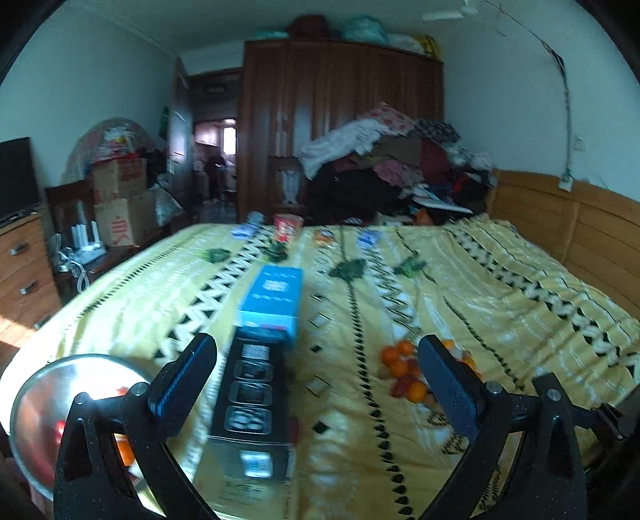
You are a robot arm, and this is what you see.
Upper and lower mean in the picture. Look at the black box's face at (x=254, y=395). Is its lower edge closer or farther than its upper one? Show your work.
Normal (right, down, forward): [0.14, -0.95, -0.27]
Result: closer
